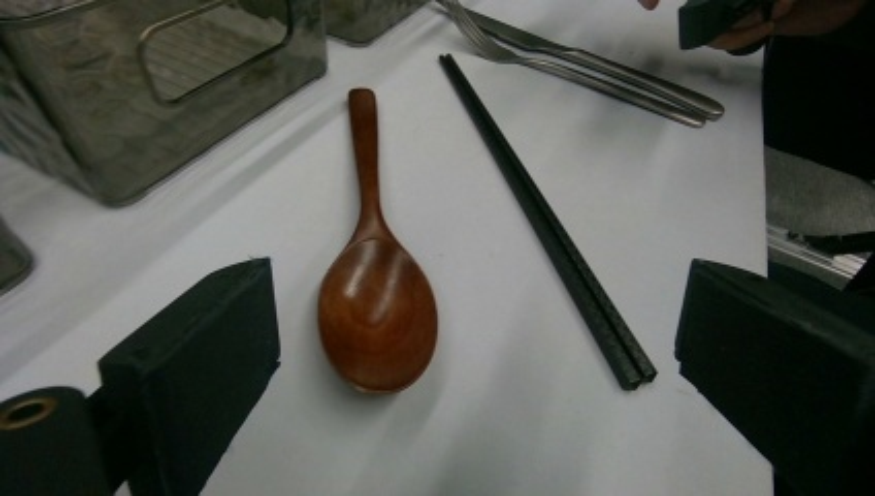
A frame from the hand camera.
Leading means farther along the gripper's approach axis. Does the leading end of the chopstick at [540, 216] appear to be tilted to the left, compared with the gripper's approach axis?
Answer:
yes
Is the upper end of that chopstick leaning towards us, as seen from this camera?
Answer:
no
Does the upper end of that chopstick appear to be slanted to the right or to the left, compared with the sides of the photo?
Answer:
to the left
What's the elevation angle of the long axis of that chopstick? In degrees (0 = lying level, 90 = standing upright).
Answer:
0 degrees
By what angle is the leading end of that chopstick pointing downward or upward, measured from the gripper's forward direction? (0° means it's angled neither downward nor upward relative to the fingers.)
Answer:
34 degrees upward
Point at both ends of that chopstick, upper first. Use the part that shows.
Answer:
[443, 55] and [642, 385]
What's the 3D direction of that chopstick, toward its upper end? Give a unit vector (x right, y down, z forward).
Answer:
[-0.29, -0.75, 0.60]
